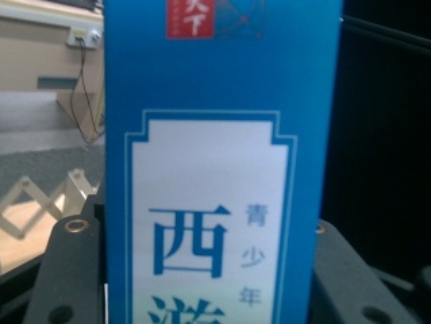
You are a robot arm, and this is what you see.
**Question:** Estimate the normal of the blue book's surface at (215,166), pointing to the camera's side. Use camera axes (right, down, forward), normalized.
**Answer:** (0.13, 0.21, -0.97)

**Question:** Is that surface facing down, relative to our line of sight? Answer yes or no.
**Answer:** yes

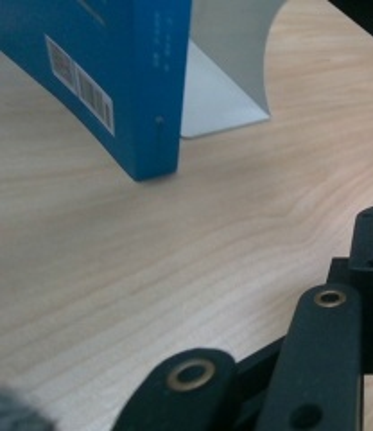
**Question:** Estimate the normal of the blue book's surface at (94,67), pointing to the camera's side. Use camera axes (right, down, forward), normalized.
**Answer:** (-0.81, 0.41, -0.42)

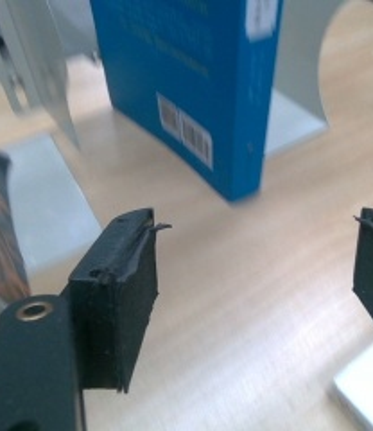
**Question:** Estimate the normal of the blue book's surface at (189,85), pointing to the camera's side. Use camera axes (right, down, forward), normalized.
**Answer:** (-0.80, 0.47, -0.38)

